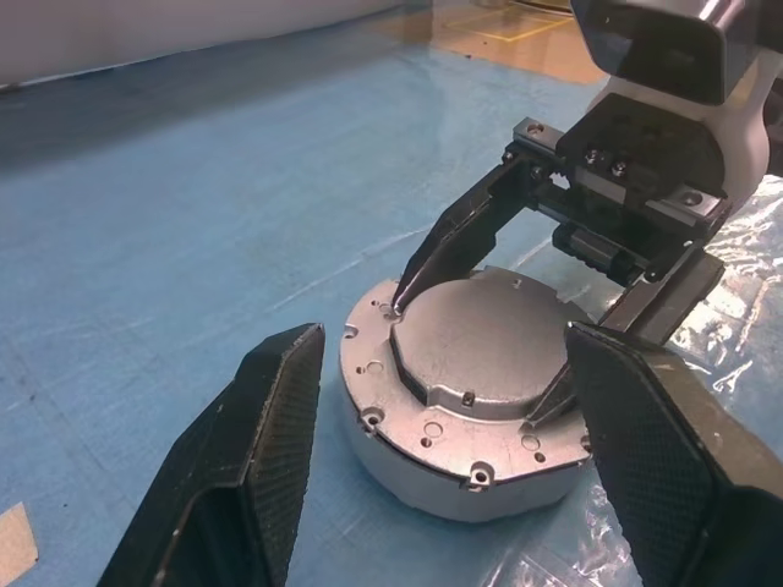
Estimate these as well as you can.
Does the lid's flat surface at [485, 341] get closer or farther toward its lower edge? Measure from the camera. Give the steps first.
Normal (right, down, forward): [-0.03, -0.72, -0.69]
Result: Closer
